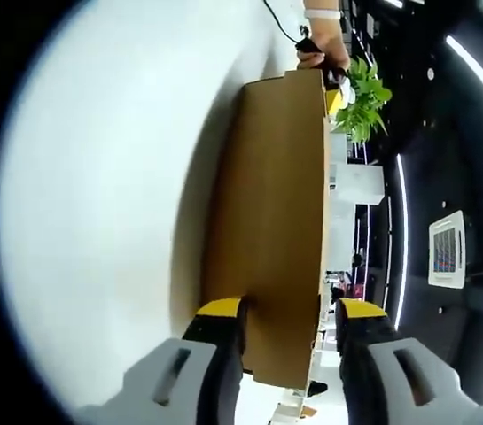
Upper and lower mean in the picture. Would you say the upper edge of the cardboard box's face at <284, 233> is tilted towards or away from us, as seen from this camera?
Away.
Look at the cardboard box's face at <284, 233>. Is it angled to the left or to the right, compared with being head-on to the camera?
Left.
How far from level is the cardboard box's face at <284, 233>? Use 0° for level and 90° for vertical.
86 deg.
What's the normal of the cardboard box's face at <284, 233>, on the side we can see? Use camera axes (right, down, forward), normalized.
x=-0.53, y=-0.25, z=-0.81
